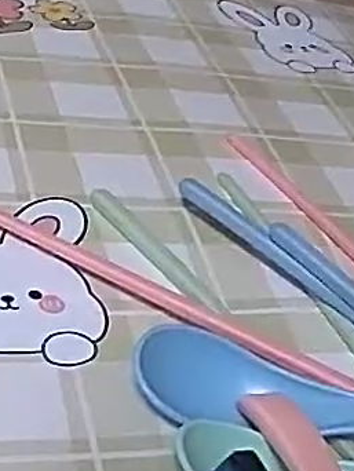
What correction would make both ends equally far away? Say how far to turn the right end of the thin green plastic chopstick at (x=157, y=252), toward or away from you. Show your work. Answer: Ends: right (x=222, y=313); left (x=90, y=192)
Axis, left to right (right, down, forward): x=0.70, y=0.61, z=-0.37
Result: turn it 22 deg away from me
